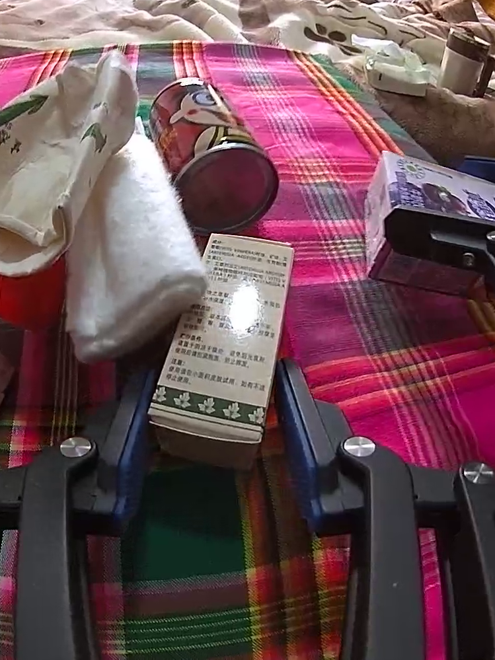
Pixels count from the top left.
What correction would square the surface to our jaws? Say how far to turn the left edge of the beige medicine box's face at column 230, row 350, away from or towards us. 0°
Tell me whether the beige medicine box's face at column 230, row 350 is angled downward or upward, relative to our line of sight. upward
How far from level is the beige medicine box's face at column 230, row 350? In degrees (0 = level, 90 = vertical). 4°
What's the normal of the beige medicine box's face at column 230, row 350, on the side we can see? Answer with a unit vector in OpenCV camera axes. [0.07, -0.53, -0.84]
